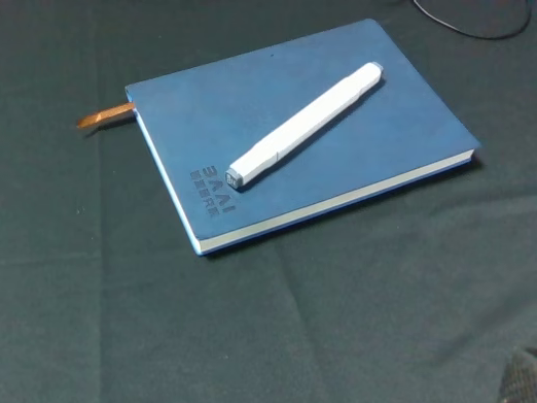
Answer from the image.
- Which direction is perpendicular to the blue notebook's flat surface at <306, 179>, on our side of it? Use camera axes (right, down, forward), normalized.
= x=0.06, y=-0.62, z=-0.78
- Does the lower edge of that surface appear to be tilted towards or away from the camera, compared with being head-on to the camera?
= Towards.
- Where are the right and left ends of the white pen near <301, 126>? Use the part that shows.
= <381, 66> and <227, 182>
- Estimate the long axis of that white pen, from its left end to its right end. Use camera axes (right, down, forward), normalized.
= x=0.68, y=-0.54, z=0.50
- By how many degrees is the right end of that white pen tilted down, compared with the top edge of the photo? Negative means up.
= -37
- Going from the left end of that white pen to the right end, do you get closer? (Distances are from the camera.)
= Nope.
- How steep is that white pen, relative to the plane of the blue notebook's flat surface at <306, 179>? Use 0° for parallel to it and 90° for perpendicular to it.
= 1°.
